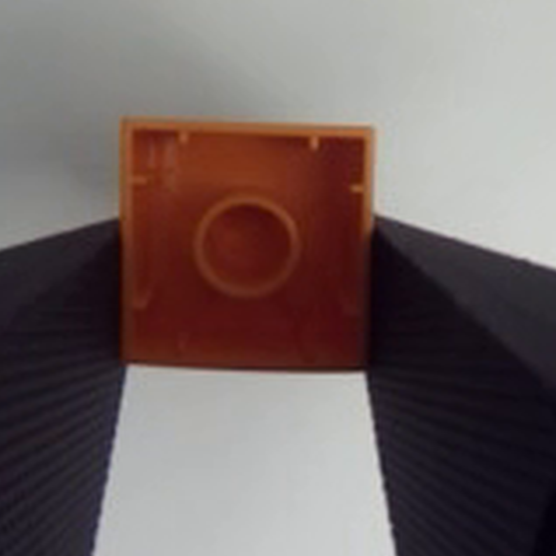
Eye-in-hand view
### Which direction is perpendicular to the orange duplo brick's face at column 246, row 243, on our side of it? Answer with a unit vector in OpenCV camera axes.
x=0.01, y=0.16, z=-0.99

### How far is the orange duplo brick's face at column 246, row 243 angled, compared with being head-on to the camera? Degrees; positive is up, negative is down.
-7

